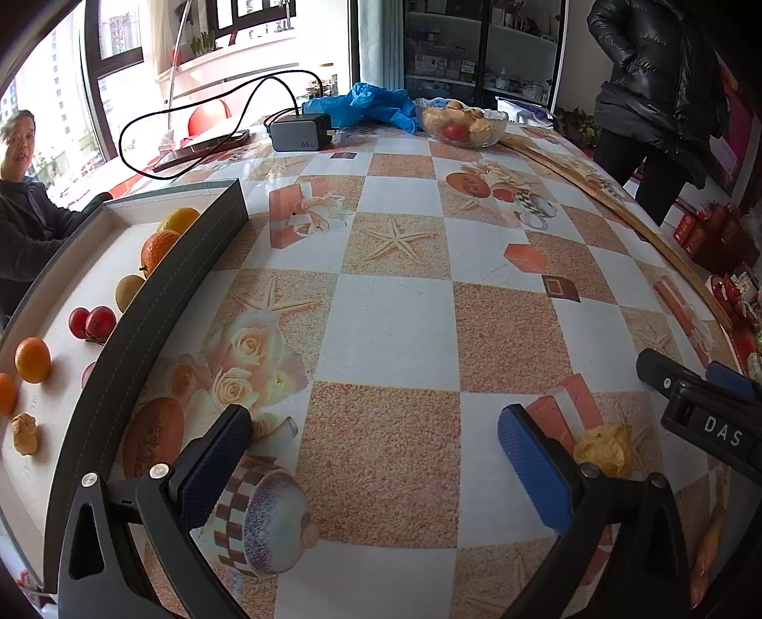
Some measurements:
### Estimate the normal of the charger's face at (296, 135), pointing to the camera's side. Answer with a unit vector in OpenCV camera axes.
x=-0.28, y=0.72, z=-0.63

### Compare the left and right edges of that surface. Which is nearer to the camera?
right

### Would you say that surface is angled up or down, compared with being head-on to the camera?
down

